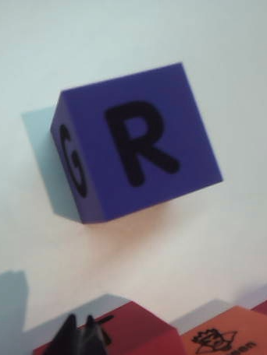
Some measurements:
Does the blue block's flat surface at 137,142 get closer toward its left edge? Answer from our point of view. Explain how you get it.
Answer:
Normal (right, down, forward): (0.31, -0.14, -0.94)
Result: yes
